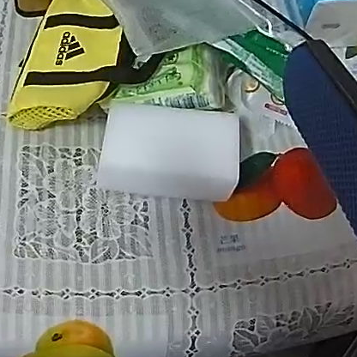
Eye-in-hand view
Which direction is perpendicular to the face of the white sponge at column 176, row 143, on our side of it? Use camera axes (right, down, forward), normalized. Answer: [0.16, -0.34, -0.93]
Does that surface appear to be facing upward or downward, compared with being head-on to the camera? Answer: Up
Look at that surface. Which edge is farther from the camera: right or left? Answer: Right
